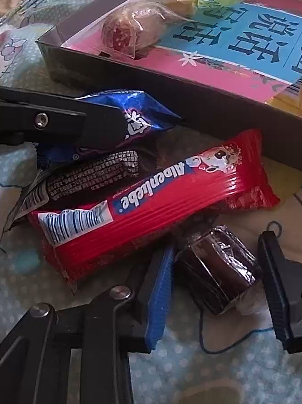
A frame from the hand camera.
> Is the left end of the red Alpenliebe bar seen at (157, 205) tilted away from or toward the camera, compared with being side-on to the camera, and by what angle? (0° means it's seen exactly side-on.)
9° toward the camera
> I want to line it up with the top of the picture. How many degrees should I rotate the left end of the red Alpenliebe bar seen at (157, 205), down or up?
Turn it 25° up
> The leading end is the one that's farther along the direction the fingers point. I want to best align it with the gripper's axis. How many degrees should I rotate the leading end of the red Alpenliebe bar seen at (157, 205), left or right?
Turn it 61° left
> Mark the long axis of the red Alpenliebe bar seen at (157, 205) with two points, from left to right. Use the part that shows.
(46, 257) and (269, 152)
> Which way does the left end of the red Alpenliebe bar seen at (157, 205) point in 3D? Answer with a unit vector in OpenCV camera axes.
(-0.90, 0.42, -0.11)
